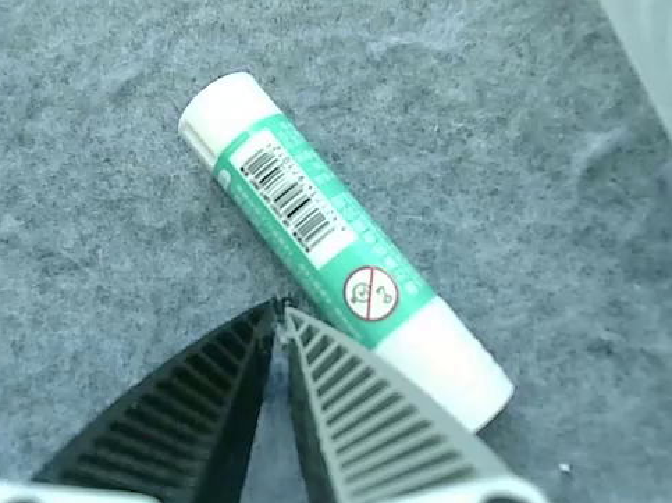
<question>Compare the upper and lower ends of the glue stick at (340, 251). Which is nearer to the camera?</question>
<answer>the lower end</answer>
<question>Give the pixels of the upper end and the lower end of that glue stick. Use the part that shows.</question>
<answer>(201, 91) and (488, 423)</answer>
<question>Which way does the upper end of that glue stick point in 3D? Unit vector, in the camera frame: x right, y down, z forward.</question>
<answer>x=-0.65, y=-0.75, z=0.14</answer>
